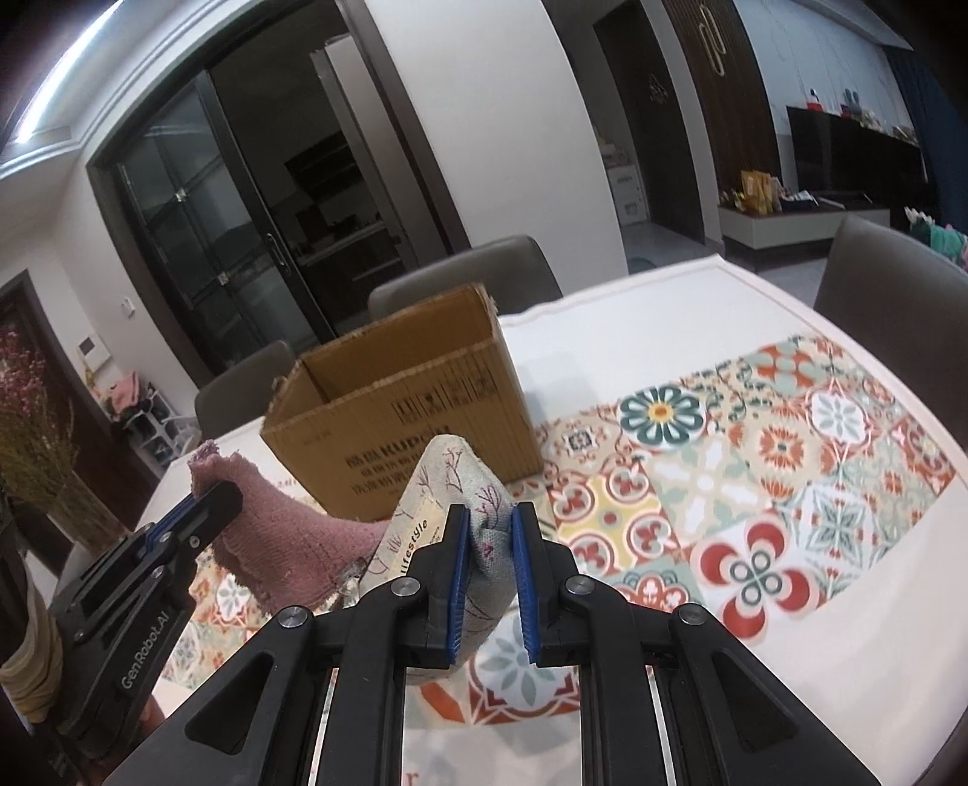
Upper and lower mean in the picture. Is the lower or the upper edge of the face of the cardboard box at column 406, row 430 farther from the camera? lower
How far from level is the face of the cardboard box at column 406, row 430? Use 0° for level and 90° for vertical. 90 degrees
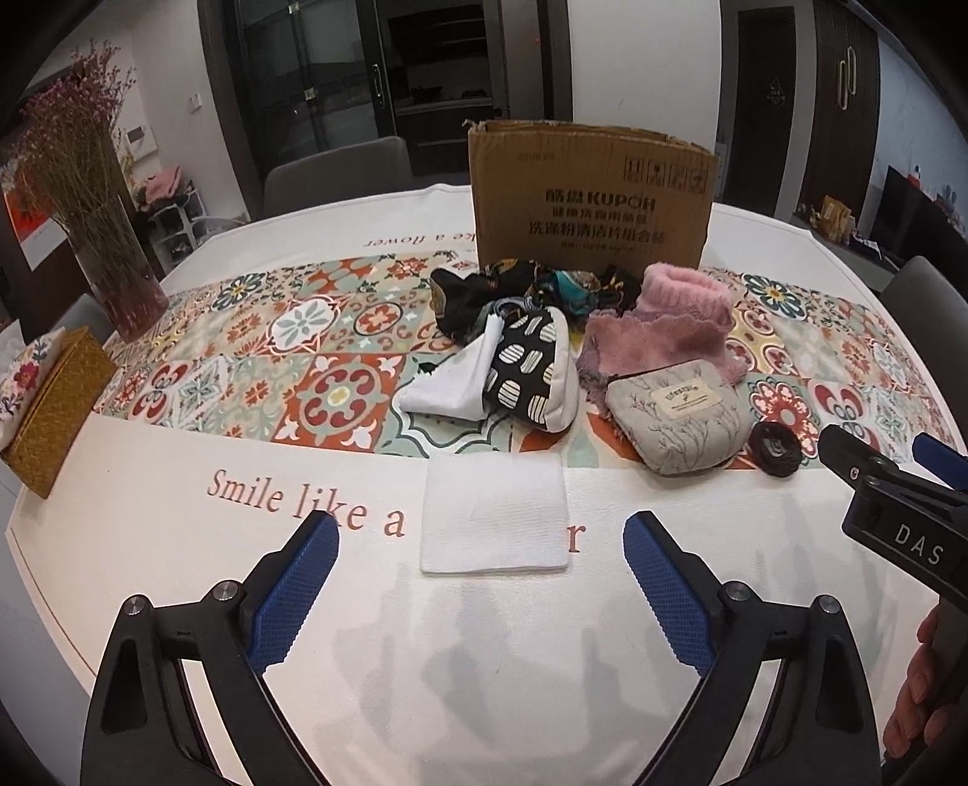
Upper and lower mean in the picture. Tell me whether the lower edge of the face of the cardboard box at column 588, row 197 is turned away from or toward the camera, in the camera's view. away
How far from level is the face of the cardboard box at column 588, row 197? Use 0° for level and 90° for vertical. 89 degrees
